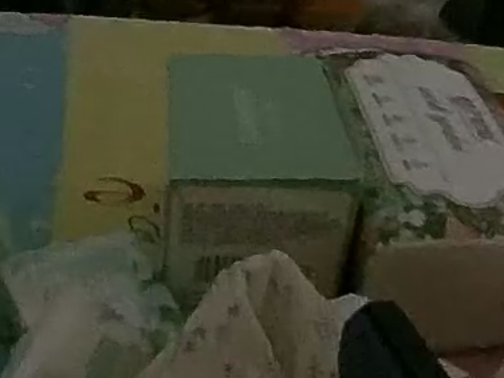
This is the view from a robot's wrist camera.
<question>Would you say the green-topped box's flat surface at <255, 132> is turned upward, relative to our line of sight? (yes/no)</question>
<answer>yes</answer>
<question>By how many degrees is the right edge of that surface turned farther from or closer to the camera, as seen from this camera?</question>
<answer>farther by 7°</answer>
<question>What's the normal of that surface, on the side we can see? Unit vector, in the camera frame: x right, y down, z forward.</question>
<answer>(0.07, -0.81, -0.59)</answer>
